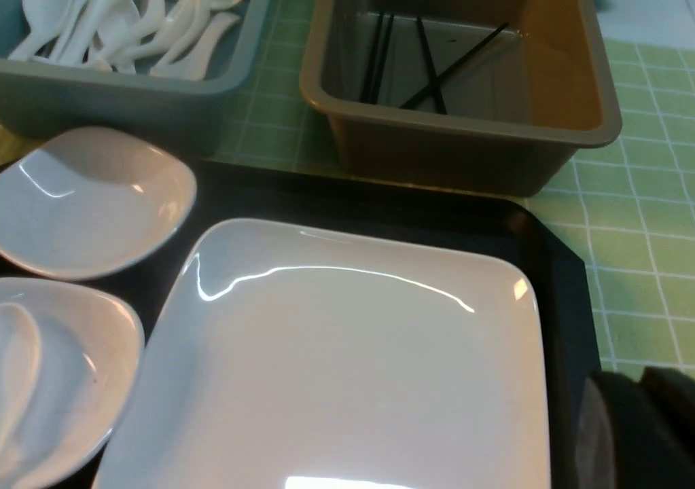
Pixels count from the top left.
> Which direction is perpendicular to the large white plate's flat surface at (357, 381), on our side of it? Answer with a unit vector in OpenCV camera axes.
(-0.01, -0.61, -0.79)
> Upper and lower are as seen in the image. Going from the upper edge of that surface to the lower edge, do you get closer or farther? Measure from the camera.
closer
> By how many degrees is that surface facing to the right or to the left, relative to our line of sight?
0 degrees
